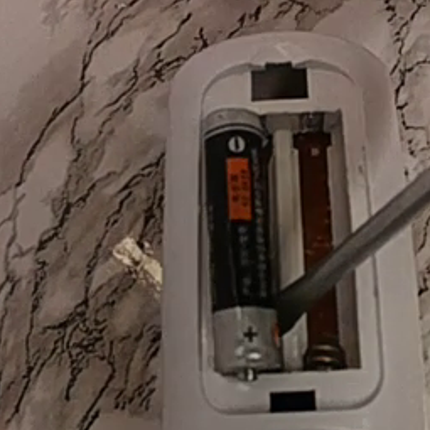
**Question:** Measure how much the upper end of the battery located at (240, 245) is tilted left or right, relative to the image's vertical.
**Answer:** Left by 3°

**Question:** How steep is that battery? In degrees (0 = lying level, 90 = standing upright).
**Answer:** 1°

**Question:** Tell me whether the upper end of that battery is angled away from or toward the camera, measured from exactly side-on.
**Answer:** Away from the camera

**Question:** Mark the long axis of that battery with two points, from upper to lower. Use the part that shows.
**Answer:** (235, 109) and (248, 380)

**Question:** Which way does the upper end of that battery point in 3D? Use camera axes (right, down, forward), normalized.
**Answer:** [-0.03, -0.93, 0.36]

